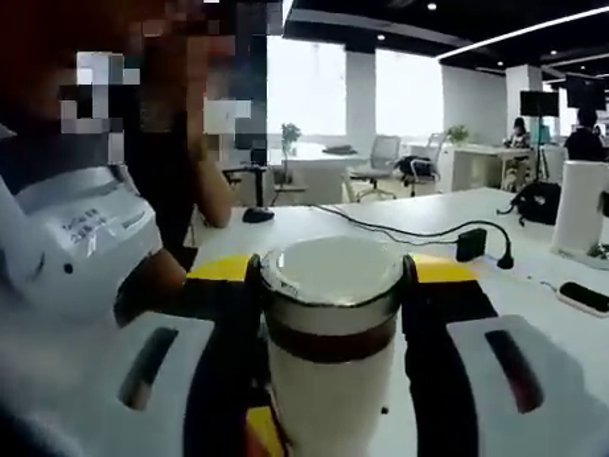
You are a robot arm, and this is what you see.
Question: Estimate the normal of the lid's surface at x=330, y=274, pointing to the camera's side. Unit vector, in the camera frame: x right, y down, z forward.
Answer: (-0.03, -0.86, -0.50)

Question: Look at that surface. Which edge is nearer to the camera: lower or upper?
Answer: lower

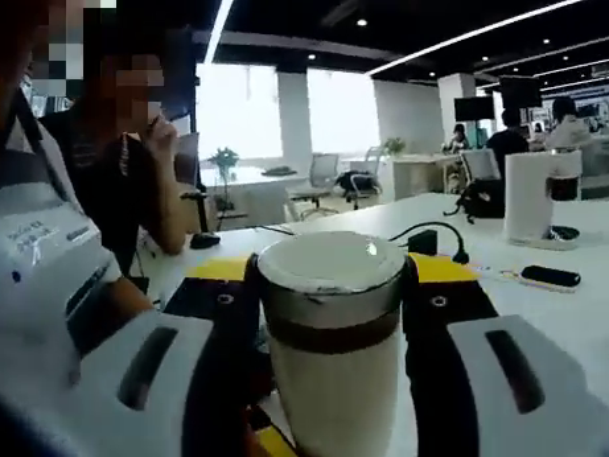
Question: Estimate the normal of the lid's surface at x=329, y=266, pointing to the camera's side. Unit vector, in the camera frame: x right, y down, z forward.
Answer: (-0.06, -0.92, -0.40)

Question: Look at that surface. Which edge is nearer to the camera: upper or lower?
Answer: lower

